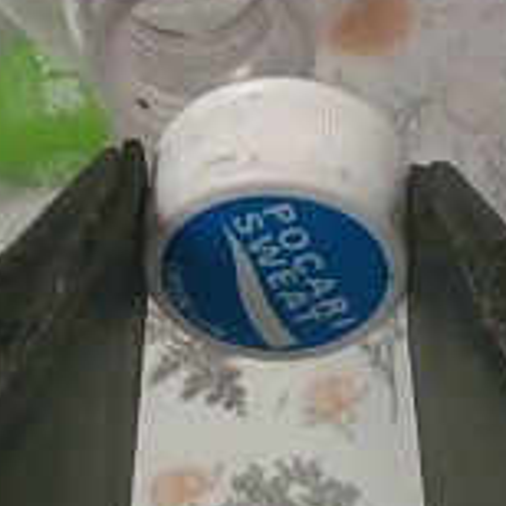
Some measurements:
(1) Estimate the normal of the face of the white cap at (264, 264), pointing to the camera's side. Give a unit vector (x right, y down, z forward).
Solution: (-0.07, 0.69, -0.72)
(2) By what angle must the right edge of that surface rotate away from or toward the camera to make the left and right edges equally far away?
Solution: turn it away from the camera by 5°
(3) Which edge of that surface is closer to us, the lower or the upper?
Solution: upper
